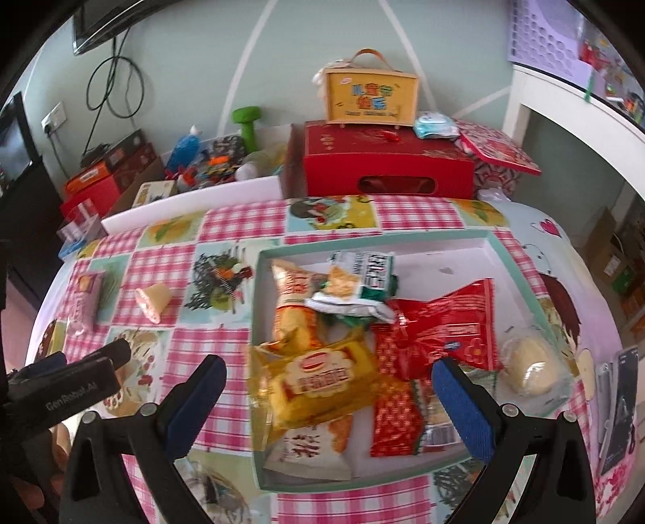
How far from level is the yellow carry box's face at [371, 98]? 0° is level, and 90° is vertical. 88 deg
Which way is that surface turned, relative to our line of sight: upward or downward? Downward
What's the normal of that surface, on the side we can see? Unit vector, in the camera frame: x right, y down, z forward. [0.04, 0.74, -0.67]
